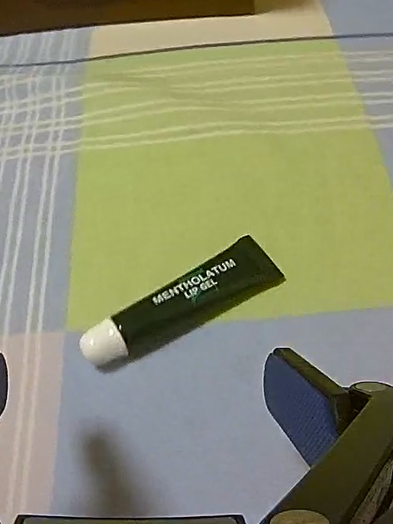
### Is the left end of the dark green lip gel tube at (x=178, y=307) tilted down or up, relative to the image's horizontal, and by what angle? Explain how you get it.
Ends: left (x=85, y=360); right (x=271, y=252)
Result: Down by 30°.

